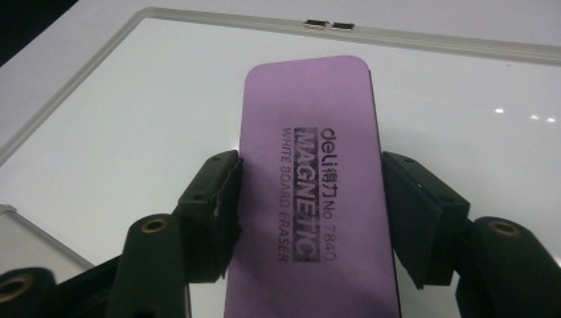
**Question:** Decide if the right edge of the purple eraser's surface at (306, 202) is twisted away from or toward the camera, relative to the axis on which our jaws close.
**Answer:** Toward.

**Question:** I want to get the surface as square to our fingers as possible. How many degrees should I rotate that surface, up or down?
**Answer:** Turn it down by 37°.

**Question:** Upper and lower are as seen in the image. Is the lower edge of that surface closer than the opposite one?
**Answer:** Yes.

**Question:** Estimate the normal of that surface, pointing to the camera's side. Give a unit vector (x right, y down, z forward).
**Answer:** x=-0.17, y=-0.34, z=-0.93

